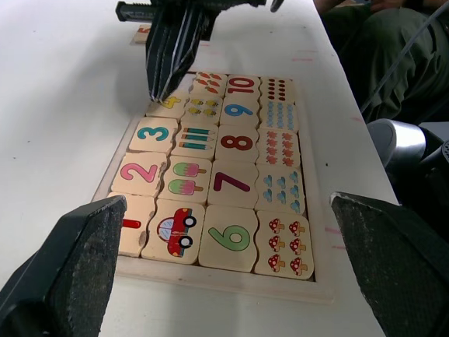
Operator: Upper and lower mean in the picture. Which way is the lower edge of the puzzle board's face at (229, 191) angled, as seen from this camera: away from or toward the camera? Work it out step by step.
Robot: Normal (right, down, forward): [0.09, -0.69, -0.72]
Result: Toward.
